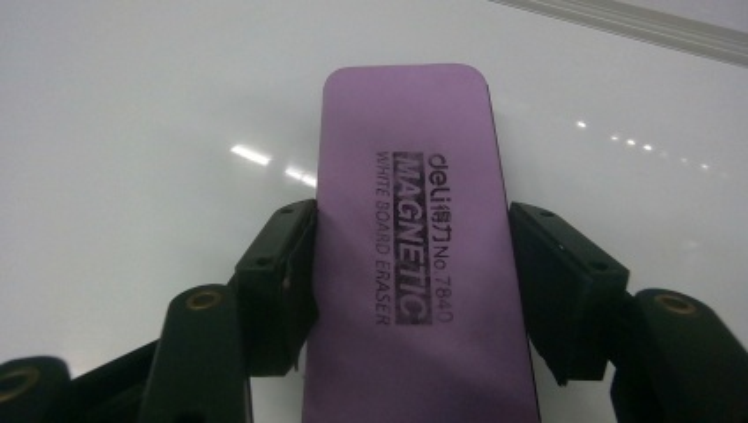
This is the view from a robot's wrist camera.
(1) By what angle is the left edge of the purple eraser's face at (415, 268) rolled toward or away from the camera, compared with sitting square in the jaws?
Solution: Away by 5°
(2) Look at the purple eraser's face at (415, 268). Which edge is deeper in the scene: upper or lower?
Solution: Upper
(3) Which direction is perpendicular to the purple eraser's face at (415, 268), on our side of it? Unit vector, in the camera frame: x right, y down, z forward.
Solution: [-0.08, -0.35, -0.93]
